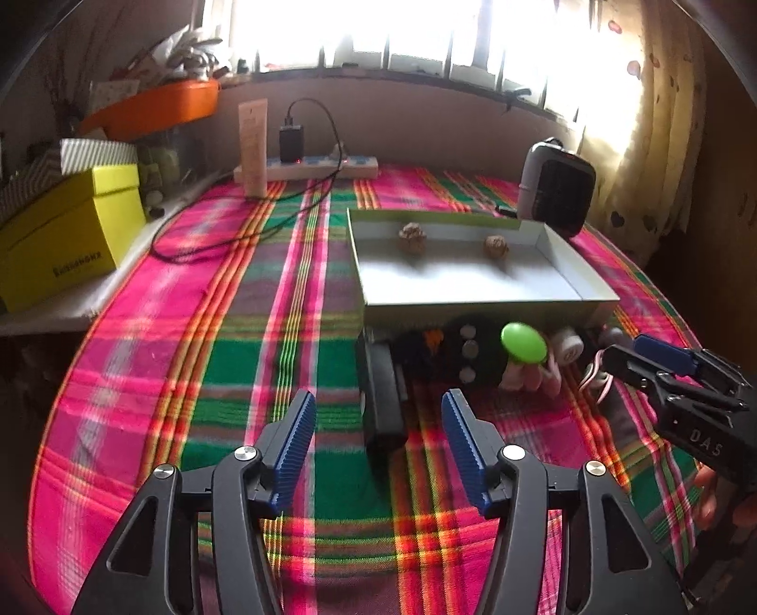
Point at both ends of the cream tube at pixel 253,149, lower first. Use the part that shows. 255,198 and 253,100
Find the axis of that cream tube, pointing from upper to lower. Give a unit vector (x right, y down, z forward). [-0.08, 0.81, 0.58]
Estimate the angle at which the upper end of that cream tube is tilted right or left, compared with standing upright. Right by 2 degrees
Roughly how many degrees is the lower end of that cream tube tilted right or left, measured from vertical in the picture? Right by 1 degree
